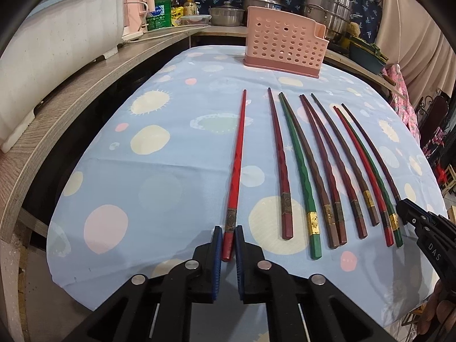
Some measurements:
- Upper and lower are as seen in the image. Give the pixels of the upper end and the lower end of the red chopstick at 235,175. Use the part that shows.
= 245,89 and 225,261
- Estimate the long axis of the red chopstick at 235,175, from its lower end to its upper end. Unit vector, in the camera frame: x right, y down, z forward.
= [0.12, -0.79, 0.60]
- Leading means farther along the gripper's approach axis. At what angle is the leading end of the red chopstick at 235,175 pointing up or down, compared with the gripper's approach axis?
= 42 deg up
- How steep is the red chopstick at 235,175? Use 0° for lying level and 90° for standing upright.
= 0 deg
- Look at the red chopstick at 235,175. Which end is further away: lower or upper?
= upper
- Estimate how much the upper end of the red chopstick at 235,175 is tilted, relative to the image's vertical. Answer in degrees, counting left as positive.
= -6
